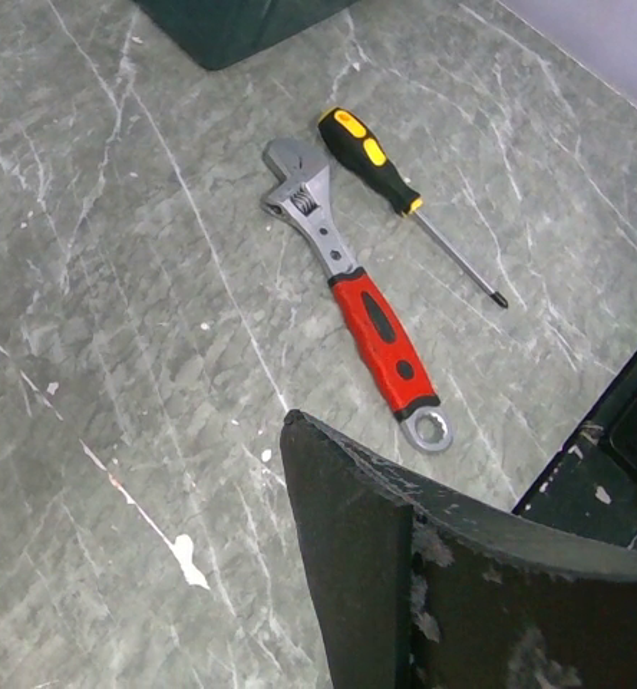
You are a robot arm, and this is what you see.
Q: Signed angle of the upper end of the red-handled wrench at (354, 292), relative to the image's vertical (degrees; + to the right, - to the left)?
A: -28
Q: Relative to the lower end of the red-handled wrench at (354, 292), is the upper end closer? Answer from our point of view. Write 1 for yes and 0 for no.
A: 0
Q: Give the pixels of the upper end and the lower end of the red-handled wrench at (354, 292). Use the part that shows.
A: (273, 139) and (438, 451)
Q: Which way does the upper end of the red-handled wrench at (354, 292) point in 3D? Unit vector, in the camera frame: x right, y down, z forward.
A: x=-0.42, y=-0.88, z=0.22
